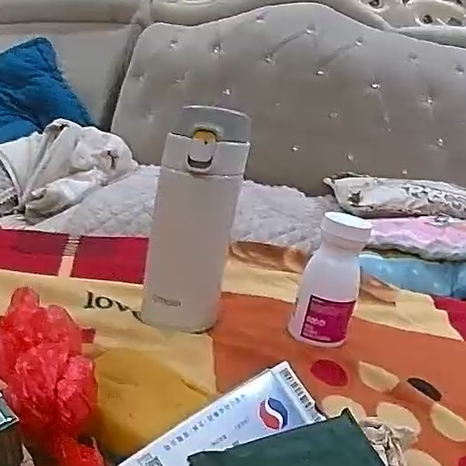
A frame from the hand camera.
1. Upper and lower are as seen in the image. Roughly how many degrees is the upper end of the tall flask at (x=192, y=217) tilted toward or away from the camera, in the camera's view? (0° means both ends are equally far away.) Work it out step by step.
Ends: upper (x=217, y=105); lower (x=175, y=331)
Axis, lower to upper (right, down, forward): [0.18, -0.94, -0.29]
Result: 17° toward.
